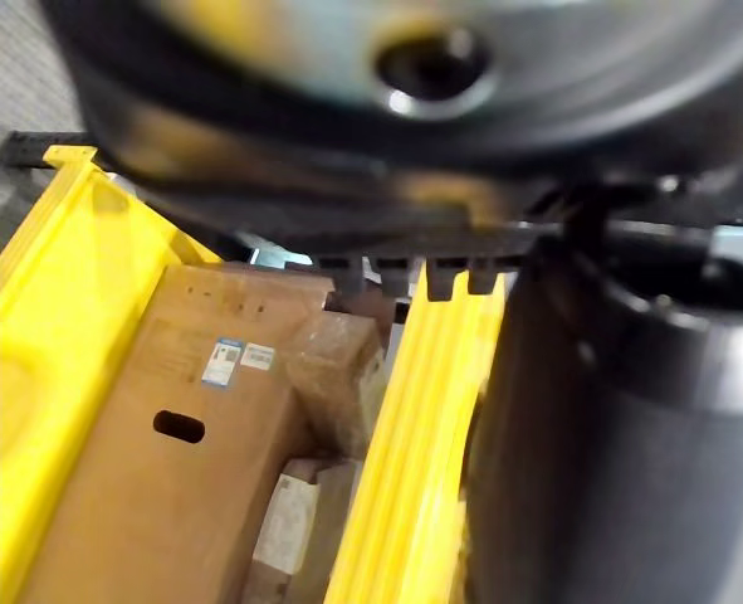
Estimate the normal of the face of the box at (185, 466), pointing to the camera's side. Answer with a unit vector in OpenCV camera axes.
[-0.40, -0.37, -0.84]

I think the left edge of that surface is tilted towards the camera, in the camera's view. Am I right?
no

